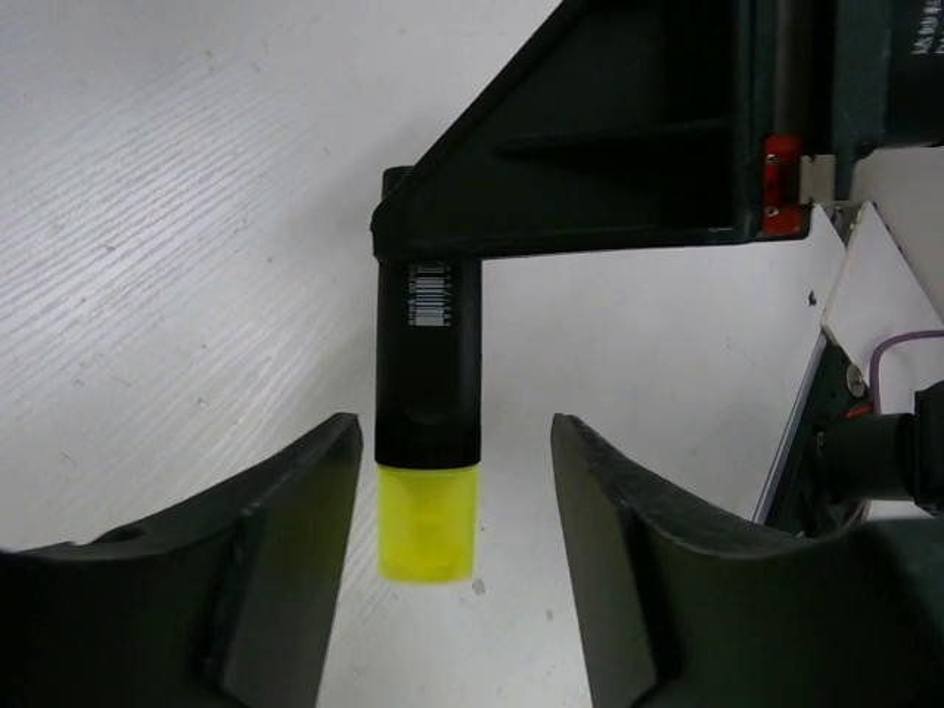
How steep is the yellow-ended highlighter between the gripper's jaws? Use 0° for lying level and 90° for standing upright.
18 degrees.
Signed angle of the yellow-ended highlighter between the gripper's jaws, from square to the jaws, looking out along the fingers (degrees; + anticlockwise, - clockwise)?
-2
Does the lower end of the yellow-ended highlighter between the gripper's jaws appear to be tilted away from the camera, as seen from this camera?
Yes.
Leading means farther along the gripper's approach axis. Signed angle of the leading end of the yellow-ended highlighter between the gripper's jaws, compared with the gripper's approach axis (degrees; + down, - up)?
-49
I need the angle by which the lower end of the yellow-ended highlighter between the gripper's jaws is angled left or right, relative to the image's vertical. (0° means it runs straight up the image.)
0 degrees.
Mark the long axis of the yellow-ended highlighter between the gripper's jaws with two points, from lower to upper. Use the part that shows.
(426, 582) and (428, 260)
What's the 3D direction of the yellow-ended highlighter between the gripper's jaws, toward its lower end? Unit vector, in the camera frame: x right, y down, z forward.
(-0.02, 0.99, 0.15)
